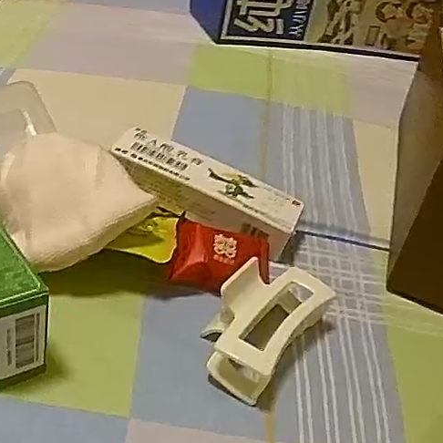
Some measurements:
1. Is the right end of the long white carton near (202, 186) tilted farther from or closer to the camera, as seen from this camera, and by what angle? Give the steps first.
Ends: right (294, 232); left (108, 143)
Axis, left to right (right, down, forward): [0.89, 0.45, -0.11]
Result: closer to the camera by 9 degrees
